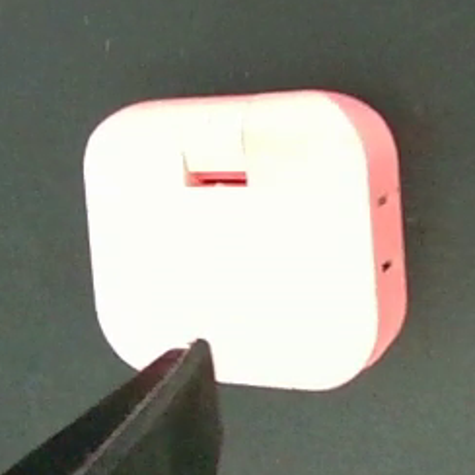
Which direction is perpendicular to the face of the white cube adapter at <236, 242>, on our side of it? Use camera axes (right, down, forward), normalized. x=-0.52, y=0.17, z=-0.83
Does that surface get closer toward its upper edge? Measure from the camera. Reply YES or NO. YES
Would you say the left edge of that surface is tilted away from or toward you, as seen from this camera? Away
